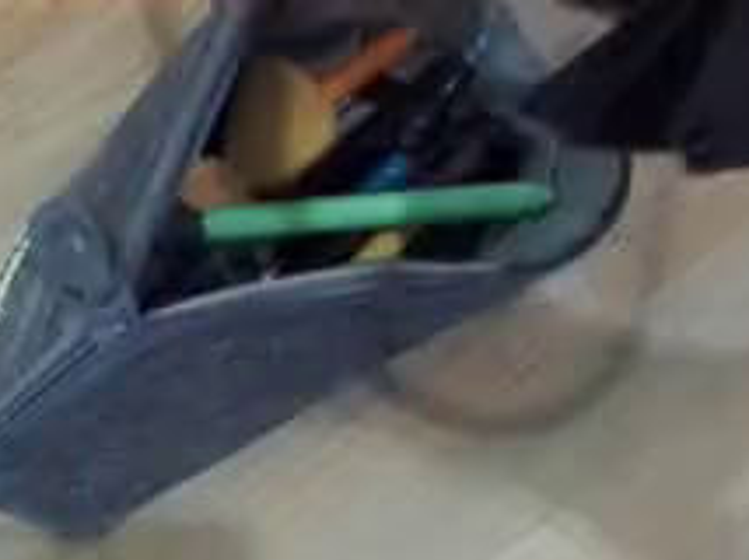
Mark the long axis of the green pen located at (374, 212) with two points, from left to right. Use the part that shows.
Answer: (201, 227) and (554, 197)
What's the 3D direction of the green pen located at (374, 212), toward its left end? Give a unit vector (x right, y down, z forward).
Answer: (-0.96, 0.07, -0.26)
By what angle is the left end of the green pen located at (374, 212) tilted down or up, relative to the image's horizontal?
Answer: 5 deg down.
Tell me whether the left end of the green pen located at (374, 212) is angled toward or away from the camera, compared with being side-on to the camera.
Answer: Toward.
